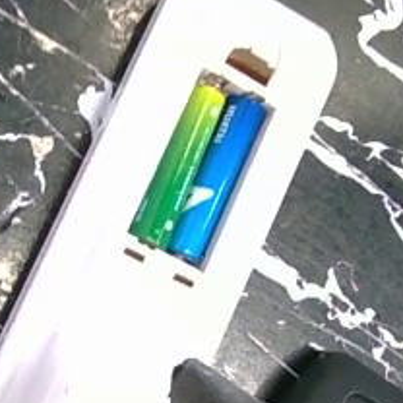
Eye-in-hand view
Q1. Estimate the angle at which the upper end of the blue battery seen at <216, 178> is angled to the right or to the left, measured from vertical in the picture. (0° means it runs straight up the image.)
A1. right by 23 degrees

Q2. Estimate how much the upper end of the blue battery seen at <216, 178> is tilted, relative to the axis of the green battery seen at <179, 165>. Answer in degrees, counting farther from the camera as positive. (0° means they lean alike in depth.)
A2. 0

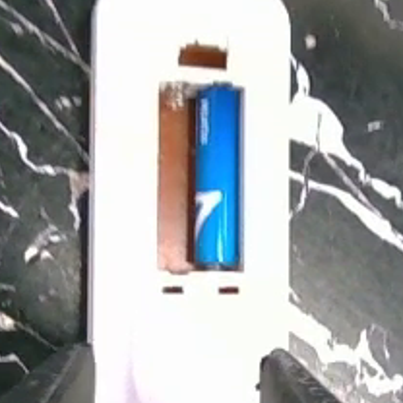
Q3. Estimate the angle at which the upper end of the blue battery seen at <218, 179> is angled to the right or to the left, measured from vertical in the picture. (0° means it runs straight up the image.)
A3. 0 degrees

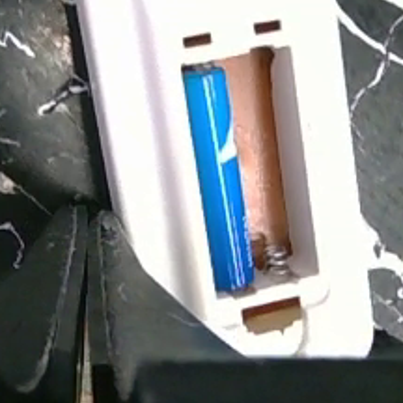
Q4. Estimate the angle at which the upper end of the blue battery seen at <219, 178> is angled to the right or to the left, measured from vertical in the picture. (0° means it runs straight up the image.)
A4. left by 9 degrees

